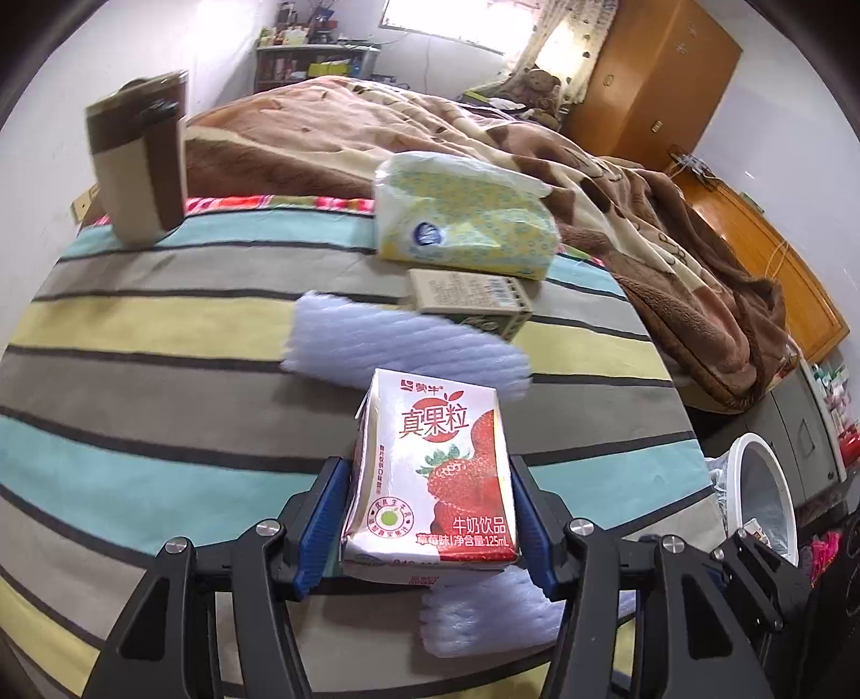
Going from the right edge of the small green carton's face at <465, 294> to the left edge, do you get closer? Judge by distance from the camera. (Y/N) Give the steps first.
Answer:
Normal (right, down, forward): [0.28, -0.59, -0.76]
Result: Y
